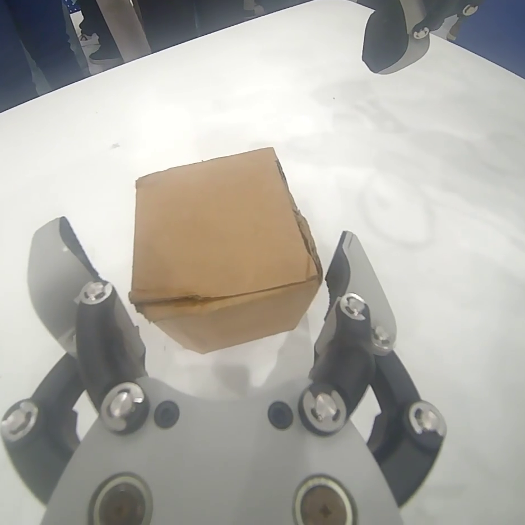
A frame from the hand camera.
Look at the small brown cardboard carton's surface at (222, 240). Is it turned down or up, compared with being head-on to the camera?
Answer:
Up.
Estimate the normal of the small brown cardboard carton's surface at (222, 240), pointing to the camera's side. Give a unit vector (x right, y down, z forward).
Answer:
[0.02, -0.50, -0.87]
